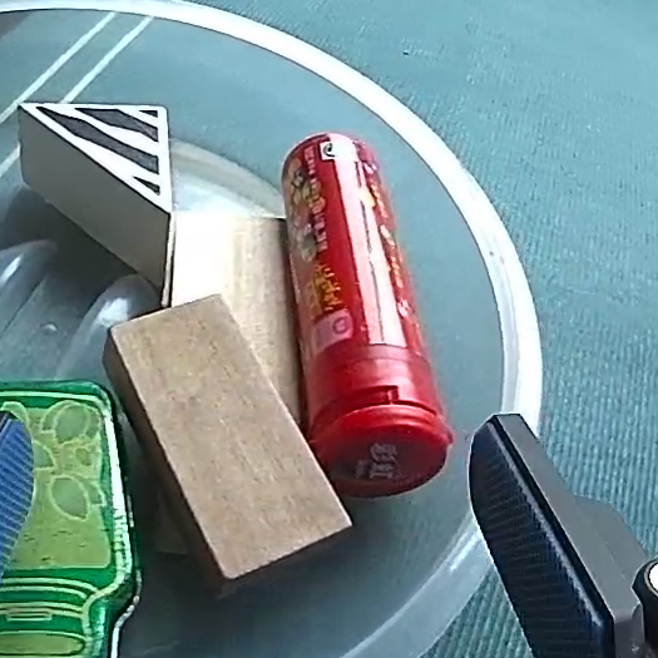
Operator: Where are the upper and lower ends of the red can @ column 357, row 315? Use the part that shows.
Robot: column 326, row 132 and column 384, row 497
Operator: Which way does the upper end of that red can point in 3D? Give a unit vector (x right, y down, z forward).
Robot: [-0.11, -0.81, 0.58]
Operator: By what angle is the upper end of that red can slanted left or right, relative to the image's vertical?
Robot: 9° left.
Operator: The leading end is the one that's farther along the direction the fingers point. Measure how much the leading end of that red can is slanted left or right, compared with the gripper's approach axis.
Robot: 2° left.
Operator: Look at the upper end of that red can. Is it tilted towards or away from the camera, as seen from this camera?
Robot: Away from the camera.
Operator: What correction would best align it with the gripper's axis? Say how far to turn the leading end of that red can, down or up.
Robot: Turn it 30° down.
